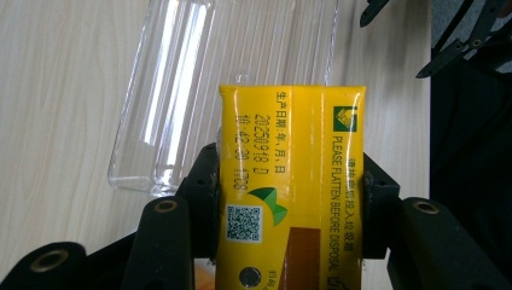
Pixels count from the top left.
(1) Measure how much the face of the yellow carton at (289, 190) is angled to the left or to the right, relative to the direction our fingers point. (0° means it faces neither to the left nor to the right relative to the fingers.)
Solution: 0°
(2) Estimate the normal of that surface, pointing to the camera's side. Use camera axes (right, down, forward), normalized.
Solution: x=0.01, y=-0.04, z=-1.00
